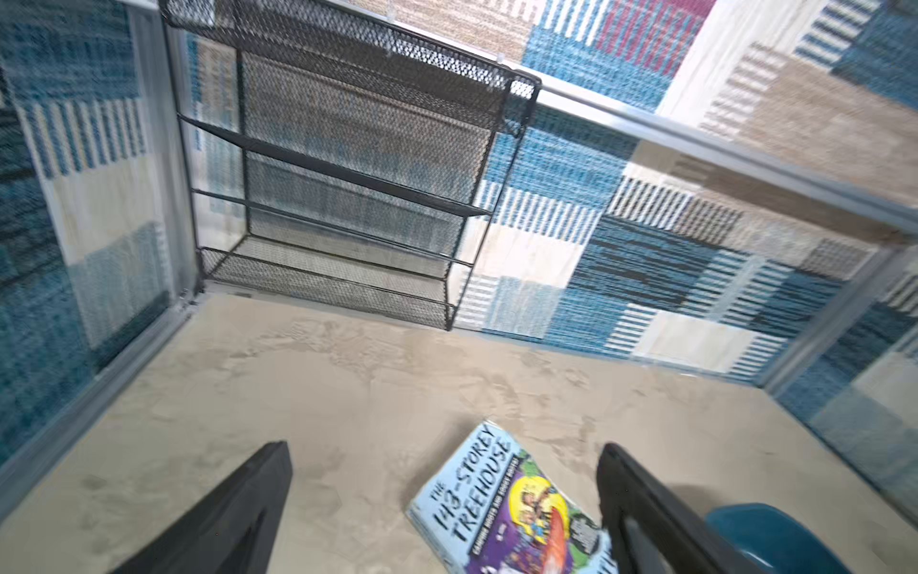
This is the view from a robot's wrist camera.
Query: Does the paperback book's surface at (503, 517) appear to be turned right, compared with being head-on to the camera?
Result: Yes
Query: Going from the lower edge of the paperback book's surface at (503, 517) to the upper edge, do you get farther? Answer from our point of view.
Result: Yes
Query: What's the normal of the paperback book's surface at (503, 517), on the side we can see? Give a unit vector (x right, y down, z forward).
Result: (0.22, -0.77, -0.60)
